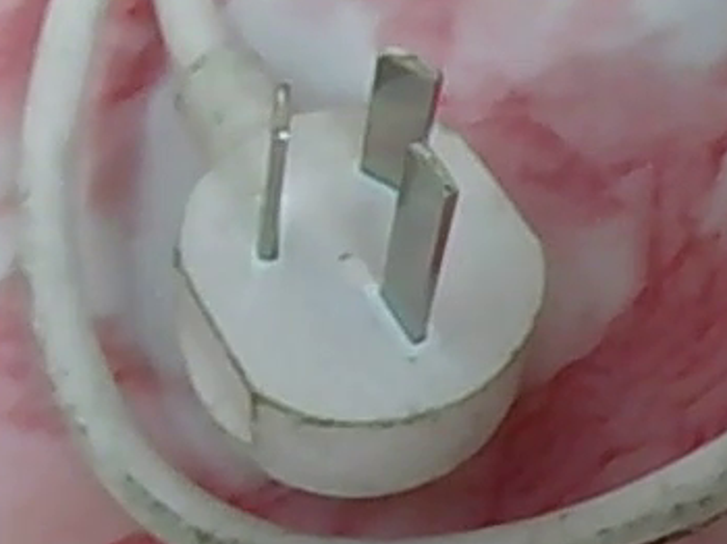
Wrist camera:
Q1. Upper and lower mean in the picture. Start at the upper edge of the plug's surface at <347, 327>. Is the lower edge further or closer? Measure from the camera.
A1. closer

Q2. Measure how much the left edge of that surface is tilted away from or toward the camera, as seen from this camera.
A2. toward by 2°

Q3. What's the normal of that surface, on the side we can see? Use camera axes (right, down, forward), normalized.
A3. [0.05, -0.51, -0.86]

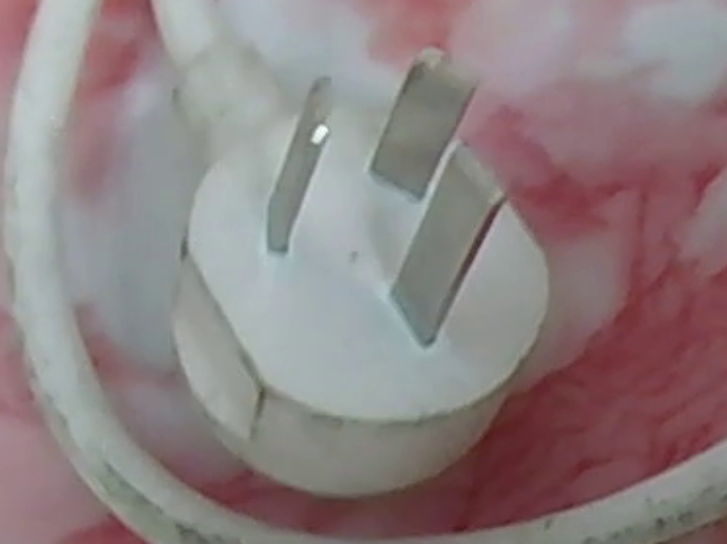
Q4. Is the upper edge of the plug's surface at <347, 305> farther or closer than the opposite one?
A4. farther

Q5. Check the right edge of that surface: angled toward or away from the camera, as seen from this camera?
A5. away

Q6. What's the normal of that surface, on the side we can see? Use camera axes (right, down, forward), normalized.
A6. [0.19, -0.48, -0.85]

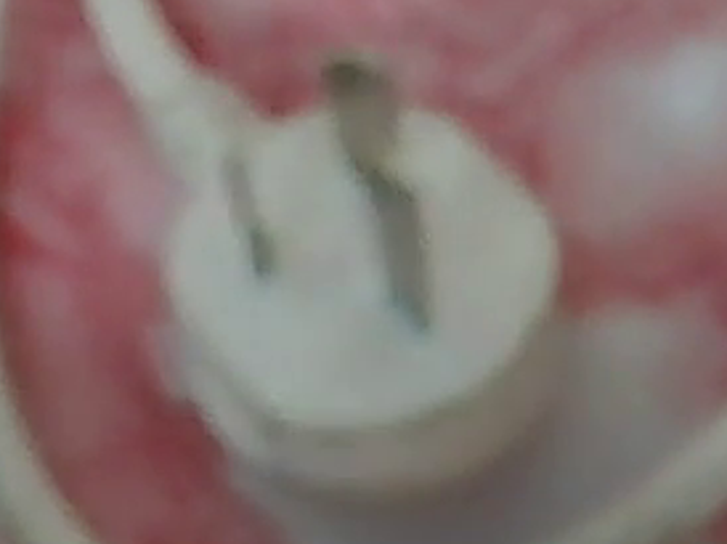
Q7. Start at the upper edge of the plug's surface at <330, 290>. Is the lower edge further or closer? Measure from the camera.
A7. closer

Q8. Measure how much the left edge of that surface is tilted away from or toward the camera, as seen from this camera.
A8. away by 24°

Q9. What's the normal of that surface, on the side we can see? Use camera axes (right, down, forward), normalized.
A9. [-0.38, -0.27, -0.88]

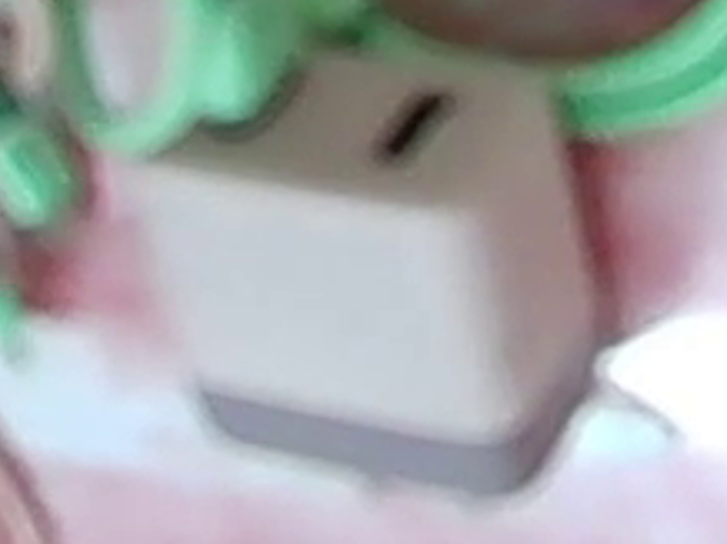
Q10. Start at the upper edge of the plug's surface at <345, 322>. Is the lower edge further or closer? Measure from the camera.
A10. further

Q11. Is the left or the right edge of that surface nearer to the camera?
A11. right

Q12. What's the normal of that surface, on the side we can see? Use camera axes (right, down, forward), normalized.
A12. [-0.42, 0.55, -0.72]

